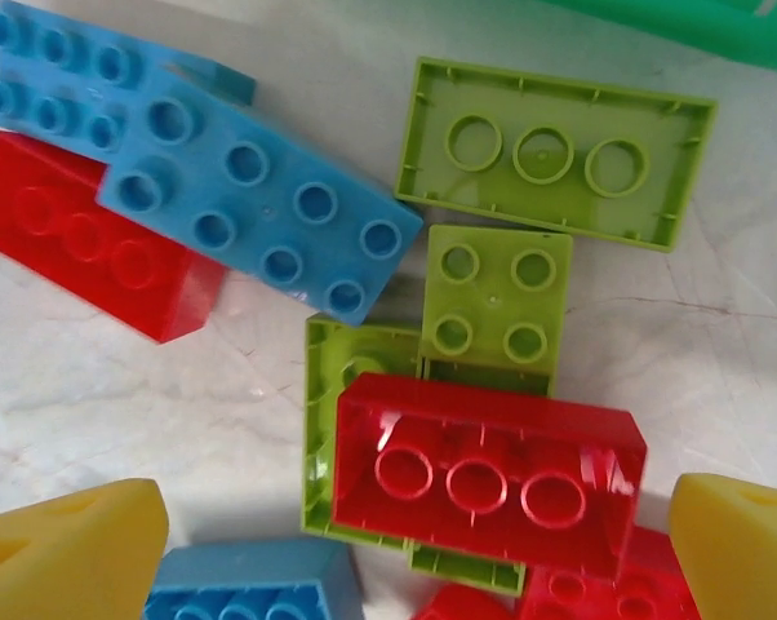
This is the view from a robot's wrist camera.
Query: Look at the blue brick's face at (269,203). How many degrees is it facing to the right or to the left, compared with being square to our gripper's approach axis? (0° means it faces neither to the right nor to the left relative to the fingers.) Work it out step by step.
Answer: Normal (right, down, forward): [0.06, 0.40, -0.91]
Fingers: [0.04, -0.44, 0.90]
Result: 6 deg right
